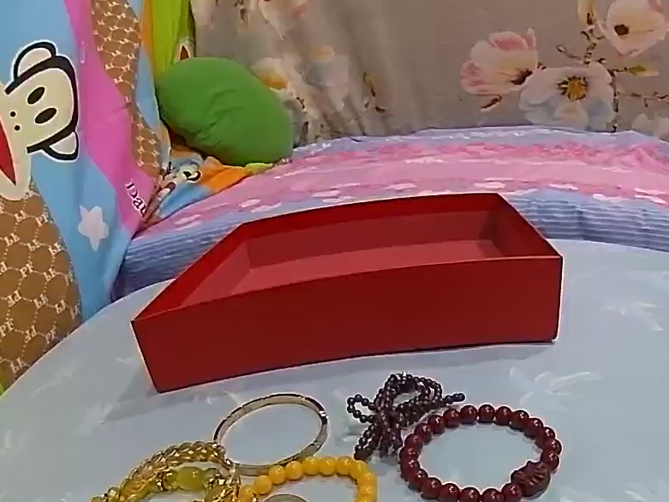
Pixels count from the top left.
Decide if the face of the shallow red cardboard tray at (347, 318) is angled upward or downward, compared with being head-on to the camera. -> Down.
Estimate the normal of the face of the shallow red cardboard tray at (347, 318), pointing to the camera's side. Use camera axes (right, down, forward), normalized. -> [-0.09, 0.30, -0.95]
